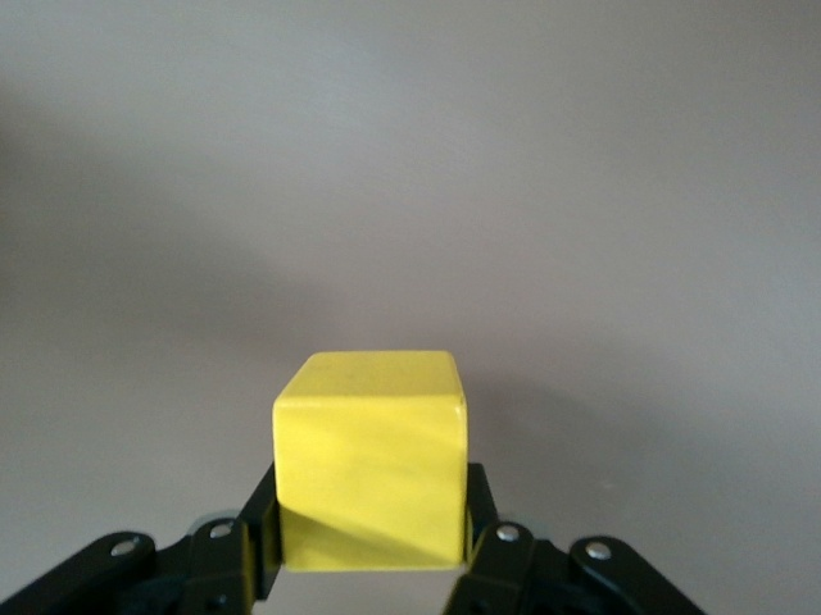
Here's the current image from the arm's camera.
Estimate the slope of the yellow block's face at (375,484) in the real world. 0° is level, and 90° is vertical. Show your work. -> Normal (right, down, forward): (0.01, 0.10, -0.99)
Up: (-0.13, 0.15, -0.98)
Result: 9 degrees
